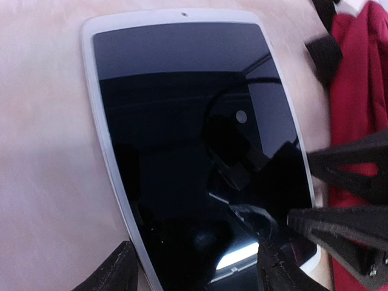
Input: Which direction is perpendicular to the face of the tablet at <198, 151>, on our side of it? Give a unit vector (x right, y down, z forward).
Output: [0.33, -0.10, -0.94]
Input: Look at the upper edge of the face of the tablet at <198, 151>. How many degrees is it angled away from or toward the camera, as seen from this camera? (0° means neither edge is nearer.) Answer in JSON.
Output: {"direction": "away", "degrees": 5}
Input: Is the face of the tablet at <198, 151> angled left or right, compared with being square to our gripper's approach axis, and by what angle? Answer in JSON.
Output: {"direction": "right", "degrees": 23}
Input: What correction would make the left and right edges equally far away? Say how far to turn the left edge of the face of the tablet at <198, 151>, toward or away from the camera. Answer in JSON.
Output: {"turn": "away", "degrees": 21}
